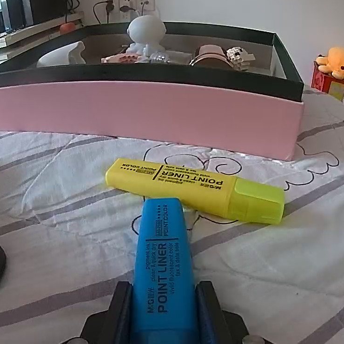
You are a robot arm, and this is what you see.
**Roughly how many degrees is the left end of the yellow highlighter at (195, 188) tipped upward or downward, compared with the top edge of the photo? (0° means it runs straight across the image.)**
Up by 13 degrees

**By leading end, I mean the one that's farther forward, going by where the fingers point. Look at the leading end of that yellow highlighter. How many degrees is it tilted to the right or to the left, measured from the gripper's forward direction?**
Left by 66 degrees

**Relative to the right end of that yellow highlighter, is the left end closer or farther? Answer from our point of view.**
Farther

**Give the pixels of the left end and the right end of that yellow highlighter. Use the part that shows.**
(107, 169) and (283, 211)

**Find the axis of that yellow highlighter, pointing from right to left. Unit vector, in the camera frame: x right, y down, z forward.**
(-0.92, -0.20, 0.34)

